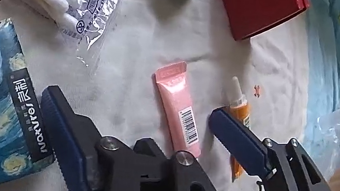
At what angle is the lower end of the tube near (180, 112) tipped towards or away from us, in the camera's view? 0 degrees
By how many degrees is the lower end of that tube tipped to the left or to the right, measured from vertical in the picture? Right by 13 degrees
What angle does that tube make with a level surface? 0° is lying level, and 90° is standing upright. 11 degrees
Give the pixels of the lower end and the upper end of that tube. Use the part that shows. (189, 160) and (166, 65)
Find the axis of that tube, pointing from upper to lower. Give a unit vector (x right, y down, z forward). (0.32, 0.95, -0.08)
